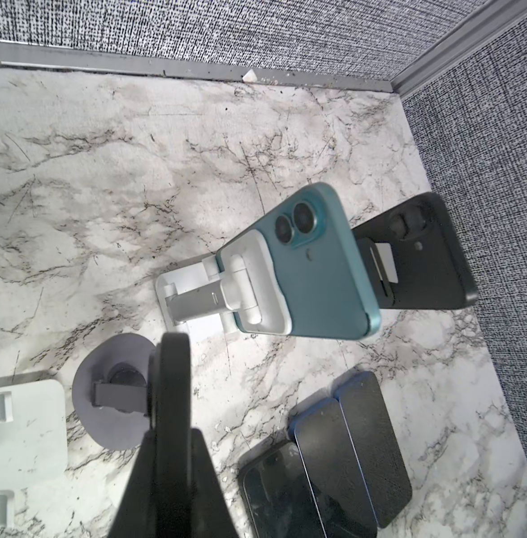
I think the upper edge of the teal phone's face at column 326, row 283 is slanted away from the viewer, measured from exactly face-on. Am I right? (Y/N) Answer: N
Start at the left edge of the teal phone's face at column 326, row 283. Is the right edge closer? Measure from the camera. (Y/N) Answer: Y
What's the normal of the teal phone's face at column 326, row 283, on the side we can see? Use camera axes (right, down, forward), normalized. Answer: x=-0.81, y=0.28, z=-0.52
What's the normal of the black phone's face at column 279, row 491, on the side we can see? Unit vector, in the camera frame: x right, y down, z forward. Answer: x=0.65, y=-0.19, z=-0.74
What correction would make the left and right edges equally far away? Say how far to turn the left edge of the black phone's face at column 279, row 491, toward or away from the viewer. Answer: turn it 43° away from the viewer
